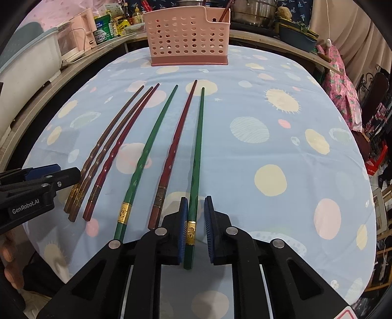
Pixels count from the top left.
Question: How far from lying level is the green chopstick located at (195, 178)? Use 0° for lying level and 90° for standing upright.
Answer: 0°.

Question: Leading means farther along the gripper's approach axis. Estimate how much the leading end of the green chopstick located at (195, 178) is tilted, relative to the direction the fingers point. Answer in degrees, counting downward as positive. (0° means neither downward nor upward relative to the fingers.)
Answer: -43

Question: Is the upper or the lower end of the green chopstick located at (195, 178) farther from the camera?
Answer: The upper end.

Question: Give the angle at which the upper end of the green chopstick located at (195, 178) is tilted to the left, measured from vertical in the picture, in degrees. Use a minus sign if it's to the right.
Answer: -5

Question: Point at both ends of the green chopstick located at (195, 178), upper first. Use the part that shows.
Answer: (203, 87) and (188, 269)

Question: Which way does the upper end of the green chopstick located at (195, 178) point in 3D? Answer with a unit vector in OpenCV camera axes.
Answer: [0.07, -0.83, 0.56]

